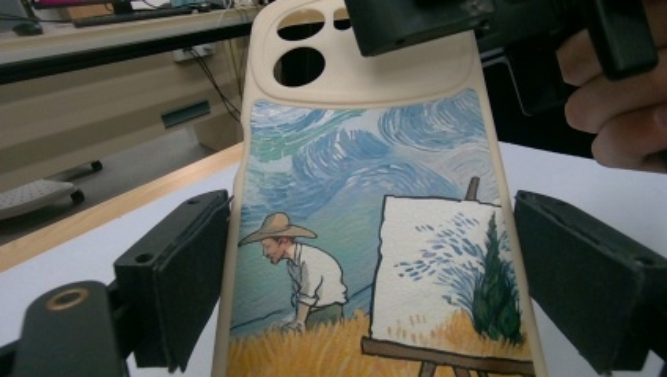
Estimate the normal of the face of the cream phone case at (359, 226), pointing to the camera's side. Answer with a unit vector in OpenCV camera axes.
[-0.04, -0.40, -0.92]
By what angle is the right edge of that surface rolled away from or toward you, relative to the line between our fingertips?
Toward me by 2°
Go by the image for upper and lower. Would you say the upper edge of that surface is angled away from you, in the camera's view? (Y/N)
Y
